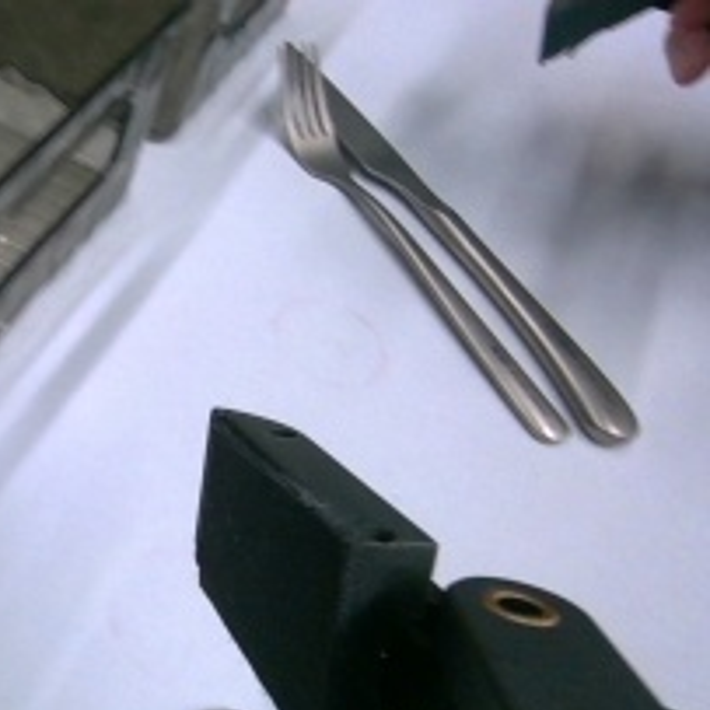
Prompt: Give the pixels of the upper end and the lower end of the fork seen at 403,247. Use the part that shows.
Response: 259,69 and 558,440

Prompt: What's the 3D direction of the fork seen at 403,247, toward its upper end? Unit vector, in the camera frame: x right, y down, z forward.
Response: [-0.49, -0.78, 0.38]

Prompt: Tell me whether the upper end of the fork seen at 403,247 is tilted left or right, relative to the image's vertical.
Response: left

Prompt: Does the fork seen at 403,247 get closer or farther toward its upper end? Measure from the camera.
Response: farther

